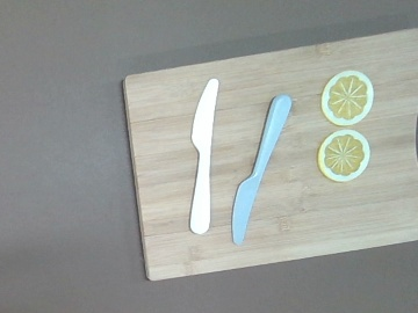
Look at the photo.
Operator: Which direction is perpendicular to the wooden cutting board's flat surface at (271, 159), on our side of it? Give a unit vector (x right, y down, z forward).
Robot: x=0.32, y=-0.07, z=-0.94
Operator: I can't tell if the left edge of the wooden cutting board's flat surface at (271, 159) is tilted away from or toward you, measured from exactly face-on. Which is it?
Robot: Toward me.
